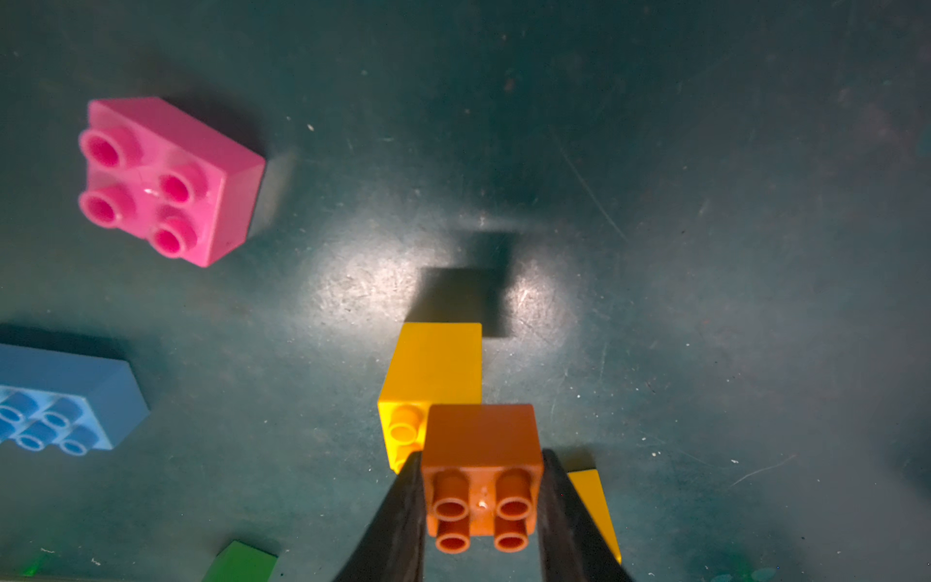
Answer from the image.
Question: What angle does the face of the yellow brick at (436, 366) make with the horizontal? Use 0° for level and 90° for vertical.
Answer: 88 deg

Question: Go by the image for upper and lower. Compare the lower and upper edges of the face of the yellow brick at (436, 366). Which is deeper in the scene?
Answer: upper

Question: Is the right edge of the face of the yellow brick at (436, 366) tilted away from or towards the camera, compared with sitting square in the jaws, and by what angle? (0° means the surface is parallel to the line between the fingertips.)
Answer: 2 deg away

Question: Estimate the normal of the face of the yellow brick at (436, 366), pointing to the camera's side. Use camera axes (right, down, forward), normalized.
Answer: x=0.03, y=-0.84, z=-0.54

